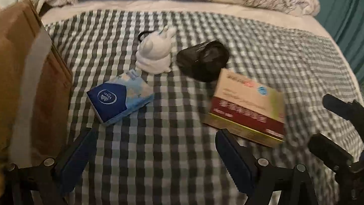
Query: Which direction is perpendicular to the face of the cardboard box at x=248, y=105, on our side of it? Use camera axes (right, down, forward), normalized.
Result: [0.10, -0.49, -0.86]
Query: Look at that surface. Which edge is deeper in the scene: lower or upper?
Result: Upper.
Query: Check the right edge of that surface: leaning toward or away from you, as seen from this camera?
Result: Away.
